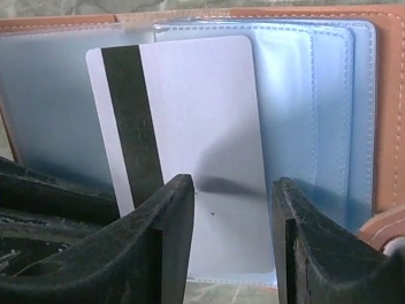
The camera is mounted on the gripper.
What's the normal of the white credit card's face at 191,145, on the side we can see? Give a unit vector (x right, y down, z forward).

[-0.37, 0.39, -0.84]

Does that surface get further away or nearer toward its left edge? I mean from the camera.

Further away.

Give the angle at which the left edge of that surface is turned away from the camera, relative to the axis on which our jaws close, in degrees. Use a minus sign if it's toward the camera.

16

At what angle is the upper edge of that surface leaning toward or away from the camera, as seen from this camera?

24° toward the camera.

